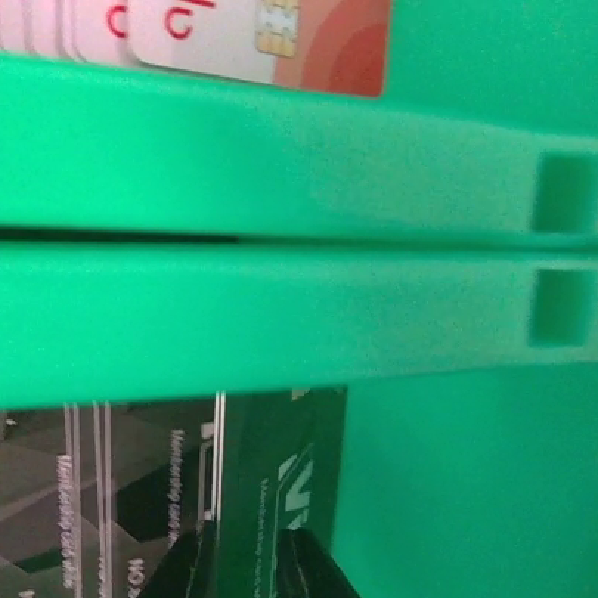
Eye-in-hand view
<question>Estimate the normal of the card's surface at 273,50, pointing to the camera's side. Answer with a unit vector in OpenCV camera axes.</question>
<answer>(0.50, 0.20, -0.84)</answer>
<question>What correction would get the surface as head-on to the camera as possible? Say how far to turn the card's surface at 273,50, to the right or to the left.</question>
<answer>turn it left by 28°</answer>
